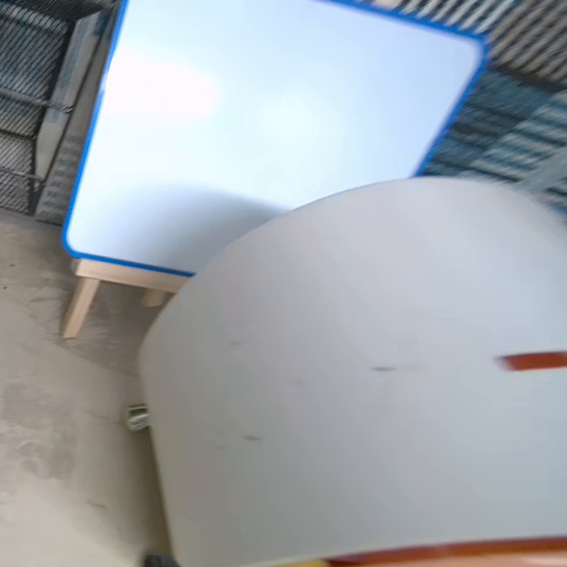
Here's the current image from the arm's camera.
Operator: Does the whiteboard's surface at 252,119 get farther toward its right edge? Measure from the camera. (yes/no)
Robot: Yes.
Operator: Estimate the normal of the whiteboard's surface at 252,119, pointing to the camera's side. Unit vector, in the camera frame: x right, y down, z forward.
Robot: [0.50, 0.39, -0.77]
